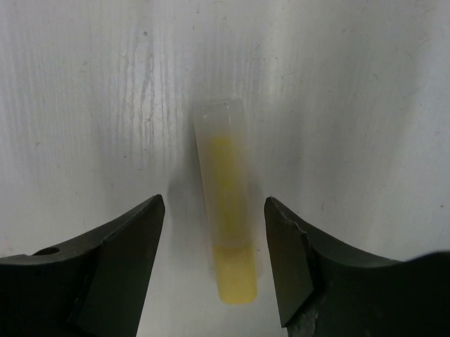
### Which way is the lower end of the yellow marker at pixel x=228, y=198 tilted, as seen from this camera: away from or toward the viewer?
away from the viewer

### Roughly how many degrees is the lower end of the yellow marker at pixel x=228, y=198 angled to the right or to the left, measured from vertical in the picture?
6 degrees to the right

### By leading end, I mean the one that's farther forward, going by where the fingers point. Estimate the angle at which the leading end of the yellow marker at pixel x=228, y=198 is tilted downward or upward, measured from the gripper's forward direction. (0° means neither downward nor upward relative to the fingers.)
48 degrees upward

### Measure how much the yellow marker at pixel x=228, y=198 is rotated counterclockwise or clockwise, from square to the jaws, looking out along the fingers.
8 degrees counterclockwise

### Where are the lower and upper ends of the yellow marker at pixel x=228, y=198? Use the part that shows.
x=238, y=303 and x=218, y=100

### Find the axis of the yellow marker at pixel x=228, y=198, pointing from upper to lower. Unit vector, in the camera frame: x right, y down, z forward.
(0.10, 0.98, 0.15)

